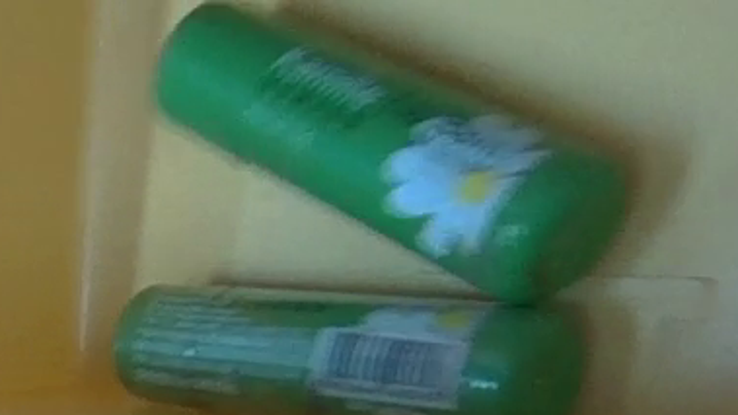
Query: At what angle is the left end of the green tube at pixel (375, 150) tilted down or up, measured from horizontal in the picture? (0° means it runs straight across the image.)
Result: up by 24 degrees
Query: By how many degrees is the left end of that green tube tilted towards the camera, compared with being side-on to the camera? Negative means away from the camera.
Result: -38
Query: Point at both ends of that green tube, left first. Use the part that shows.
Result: (160, 57) and (605, 252)
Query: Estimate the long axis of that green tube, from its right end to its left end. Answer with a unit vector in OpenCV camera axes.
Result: (-0.71, -0.39, 0.59)
